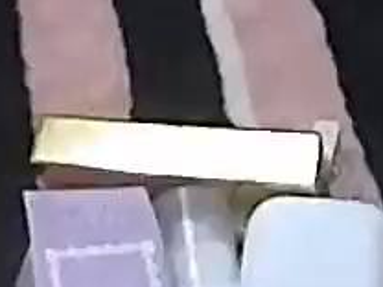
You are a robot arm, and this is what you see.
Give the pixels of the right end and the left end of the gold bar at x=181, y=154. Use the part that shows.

x=330, y=163 and x=31, y=140

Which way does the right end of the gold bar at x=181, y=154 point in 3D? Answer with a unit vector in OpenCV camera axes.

(0.98, 0.08, -0.20)

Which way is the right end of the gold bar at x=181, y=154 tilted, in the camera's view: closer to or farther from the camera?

Closer

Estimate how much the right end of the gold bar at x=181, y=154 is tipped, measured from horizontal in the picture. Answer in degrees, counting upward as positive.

-5

